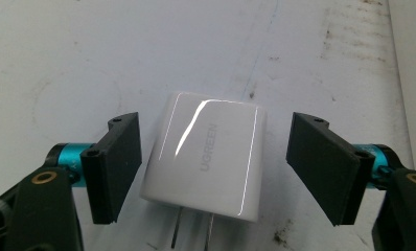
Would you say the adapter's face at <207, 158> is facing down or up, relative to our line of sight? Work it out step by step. Normal (right, down, forward): [0.06, -0.41, -0.91]
Result: up
